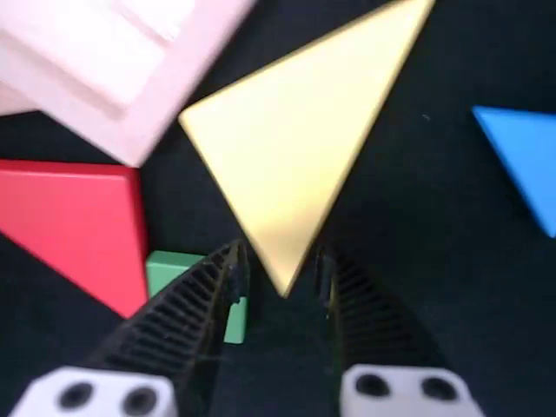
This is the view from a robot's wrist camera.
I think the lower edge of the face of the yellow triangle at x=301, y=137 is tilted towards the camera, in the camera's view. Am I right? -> Nope
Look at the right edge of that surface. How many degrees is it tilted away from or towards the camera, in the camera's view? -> 1° towards the camera
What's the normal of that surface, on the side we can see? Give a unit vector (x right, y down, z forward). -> [-0.06, 0.48, -0.88]
